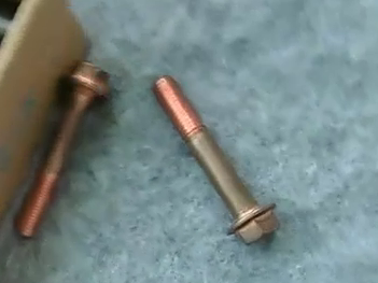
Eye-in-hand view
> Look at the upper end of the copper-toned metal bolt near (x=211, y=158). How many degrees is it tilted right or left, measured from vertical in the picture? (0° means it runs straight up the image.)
32 degrees left
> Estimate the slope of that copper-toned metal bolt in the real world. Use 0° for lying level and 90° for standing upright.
6 degrees
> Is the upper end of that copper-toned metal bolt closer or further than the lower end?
Further
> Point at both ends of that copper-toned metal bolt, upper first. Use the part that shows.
(x=160, y=77) and (x=262, y=238)
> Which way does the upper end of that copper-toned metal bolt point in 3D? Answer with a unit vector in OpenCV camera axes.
(-0.51, -0.79, 0.34)
